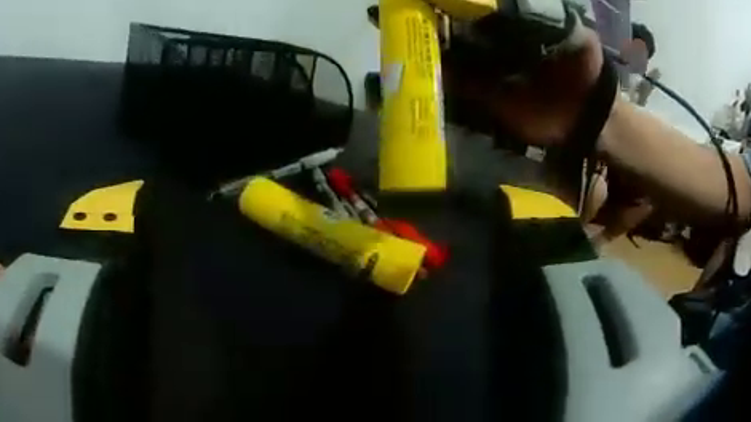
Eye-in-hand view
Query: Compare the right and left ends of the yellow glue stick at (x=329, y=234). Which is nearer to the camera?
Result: the right end
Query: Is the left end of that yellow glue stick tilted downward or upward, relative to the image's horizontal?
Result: upward
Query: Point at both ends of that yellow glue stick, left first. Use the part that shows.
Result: (x=244, y=187) and (x=417, y=273)
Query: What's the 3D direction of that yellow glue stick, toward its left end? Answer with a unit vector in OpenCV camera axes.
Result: (-0.89, -0.39, 0.24)
